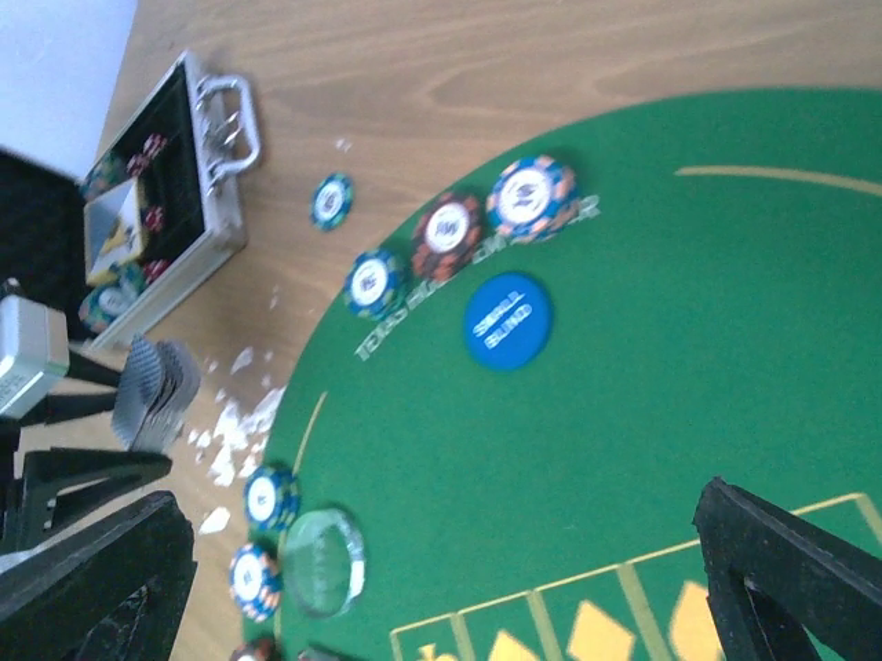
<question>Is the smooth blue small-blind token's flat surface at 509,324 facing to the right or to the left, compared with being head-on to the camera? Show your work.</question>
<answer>Normal (right, down, forward): [-0.58, -0.14, -0.80]
Result: to the left</answer>
